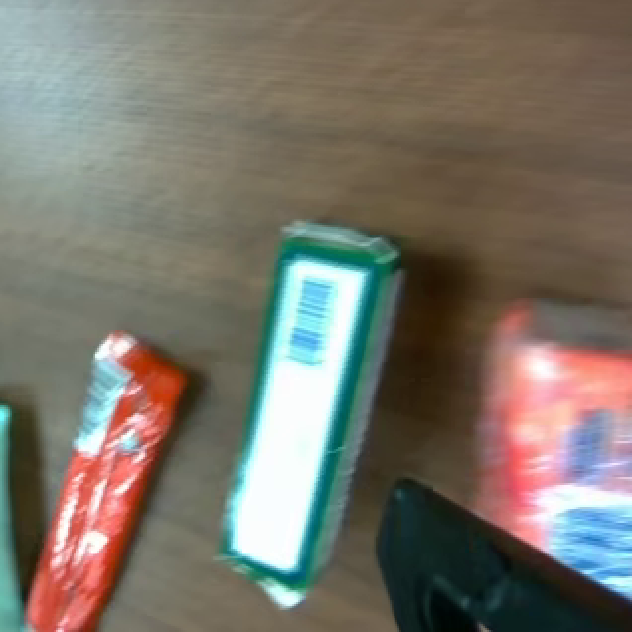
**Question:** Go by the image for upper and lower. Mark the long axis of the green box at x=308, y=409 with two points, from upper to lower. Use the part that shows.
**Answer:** x=348, y=229 and x=266, y=600

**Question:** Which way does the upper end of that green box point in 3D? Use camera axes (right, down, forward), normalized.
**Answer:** (0.20, -0.95, -0.25)

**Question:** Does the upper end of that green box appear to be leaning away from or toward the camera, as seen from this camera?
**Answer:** toward the camera

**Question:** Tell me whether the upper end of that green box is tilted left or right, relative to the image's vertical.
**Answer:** right

